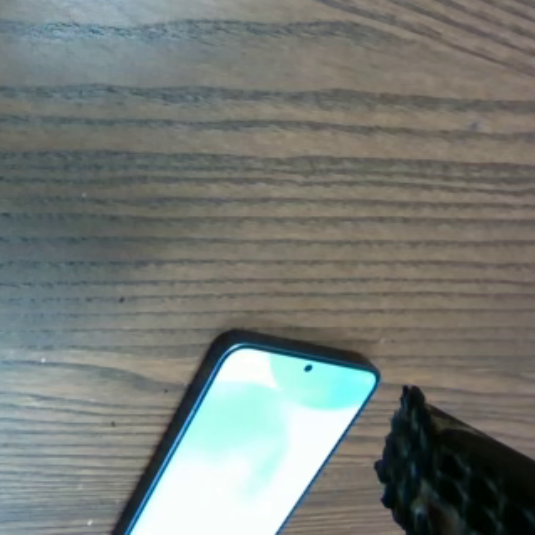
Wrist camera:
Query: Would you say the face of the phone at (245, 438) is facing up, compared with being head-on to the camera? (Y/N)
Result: N
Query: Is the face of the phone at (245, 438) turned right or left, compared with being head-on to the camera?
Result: Right
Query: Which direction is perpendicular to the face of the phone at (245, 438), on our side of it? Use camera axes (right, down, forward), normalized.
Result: [0.43, 0.48, -0.77]
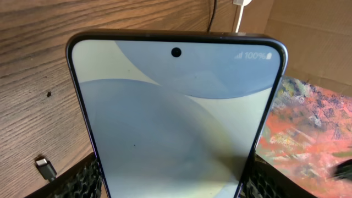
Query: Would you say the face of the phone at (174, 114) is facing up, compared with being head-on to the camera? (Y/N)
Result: N
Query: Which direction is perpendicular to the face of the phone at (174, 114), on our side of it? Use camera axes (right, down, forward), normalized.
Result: [-0.02, 0.50, -0.86]
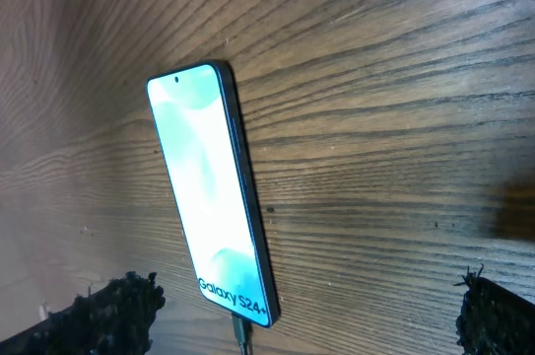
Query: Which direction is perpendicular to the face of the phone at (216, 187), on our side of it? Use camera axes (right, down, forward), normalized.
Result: [-0.69, 0.29, -0.66]
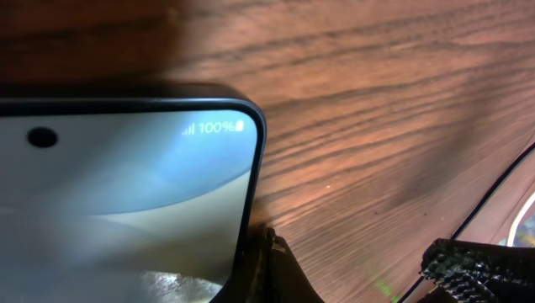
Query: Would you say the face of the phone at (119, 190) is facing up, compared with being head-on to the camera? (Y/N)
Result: N
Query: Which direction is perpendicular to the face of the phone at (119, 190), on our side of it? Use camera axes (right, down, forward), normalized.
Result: [0.49, 0.52, -0.70]
